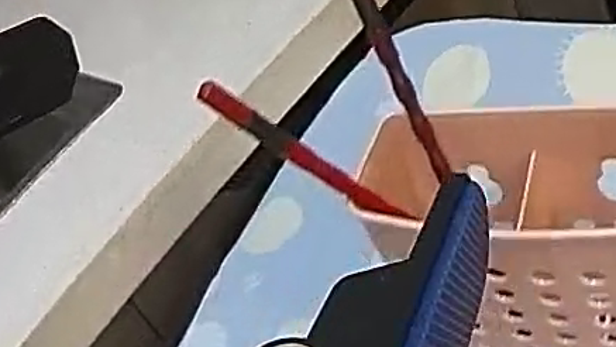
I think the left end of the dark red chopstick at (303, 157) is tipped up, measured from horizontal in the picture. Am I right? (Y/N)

Y

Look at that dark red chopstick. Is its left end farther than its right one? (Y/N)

N

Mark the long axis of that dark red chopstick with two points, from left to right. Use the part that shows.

(200, 86) and (409, 224)

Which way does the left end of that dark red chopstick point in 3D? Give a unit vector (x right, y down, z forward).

(-0.73, -0.45, -0.51)

